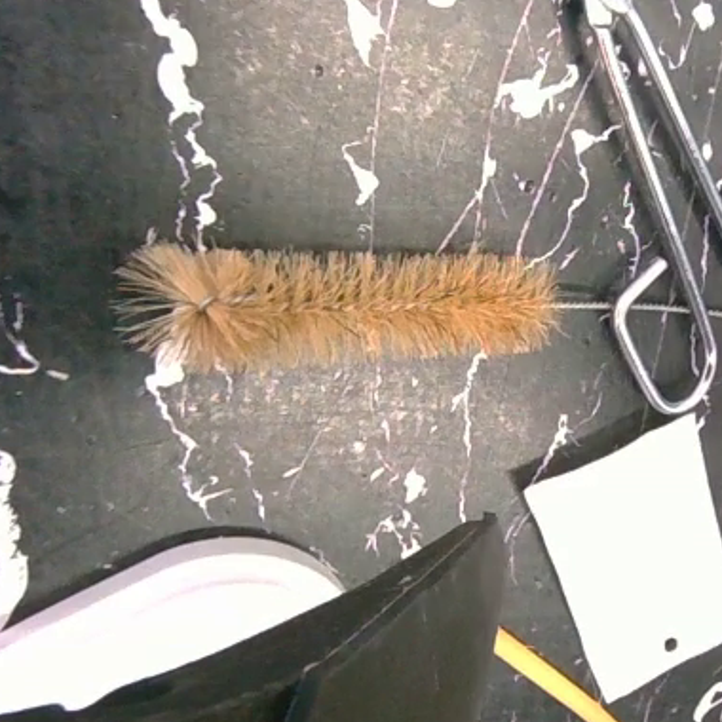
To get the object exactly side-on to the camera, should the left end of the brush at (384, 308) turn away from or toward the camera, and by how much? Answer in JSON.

{"turn": "away", "degrees": 18}

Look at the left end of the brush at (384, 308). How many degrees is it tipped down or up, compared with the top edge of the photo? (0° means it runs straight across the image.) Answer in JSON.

{"direction": "down", "degrees": 2}

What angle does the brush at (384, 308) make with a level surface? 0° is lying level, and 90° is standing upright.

5 degrees

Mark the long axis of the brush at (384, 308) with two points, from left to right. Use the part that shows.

(117, 316) and (608, 301)

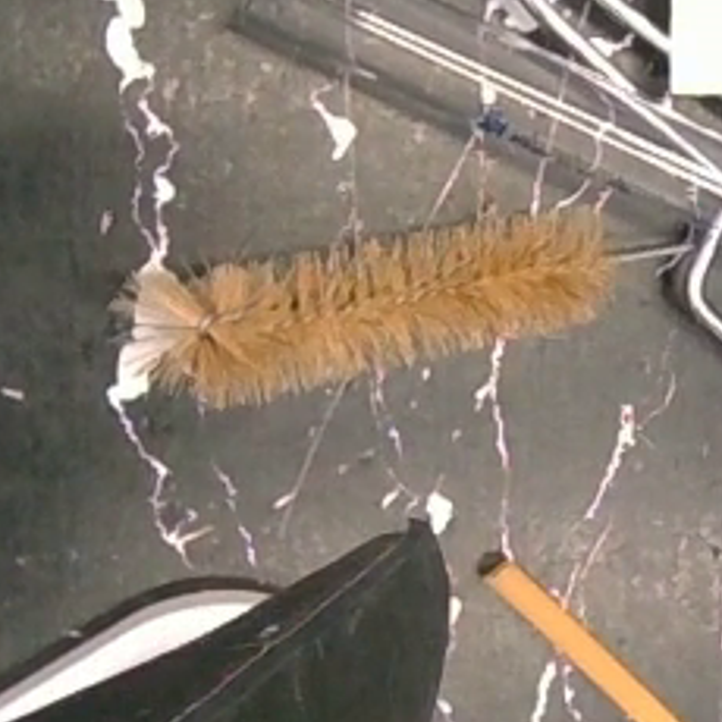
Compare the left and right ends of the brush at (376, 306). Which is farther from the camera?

Right

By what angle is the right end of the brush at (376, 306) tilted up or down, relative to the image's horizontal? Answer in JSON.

{"direction": "up", "degrees": 13}

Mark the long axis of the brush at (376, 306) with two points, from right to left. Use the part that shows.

(610, 254) and (121, 363)

